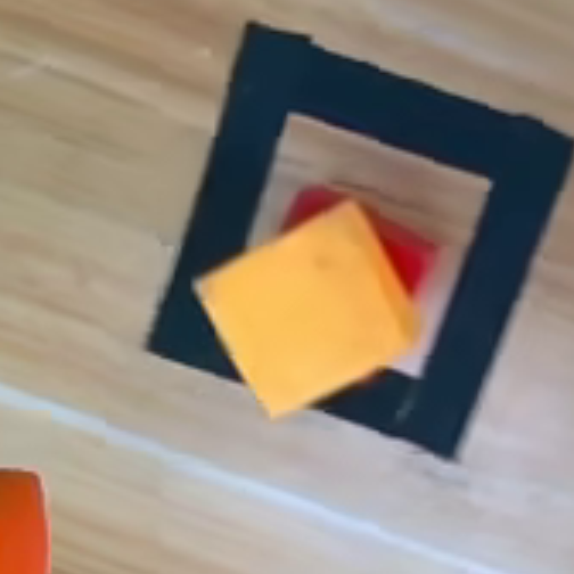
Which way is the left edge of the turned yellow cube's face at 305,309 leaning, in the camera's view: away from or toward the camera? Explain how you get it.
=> Normal (right, down, forward): x=-0.17, y=0.12, z=-0.98
Result: away from the camera
